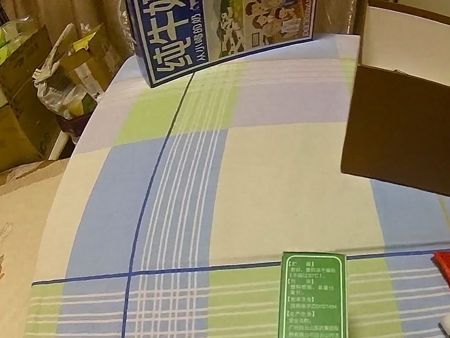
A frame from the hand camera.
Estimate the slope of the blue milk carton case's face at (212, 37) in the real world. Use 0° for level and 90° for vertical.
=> 89 deg
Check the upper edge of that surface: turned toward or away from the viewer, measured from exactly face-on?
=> Toward
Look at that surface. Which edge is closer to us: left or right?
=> The left edge
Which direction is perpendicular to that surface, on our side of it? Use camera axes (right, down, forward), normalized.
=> [0.42, 0.61, -0.67]
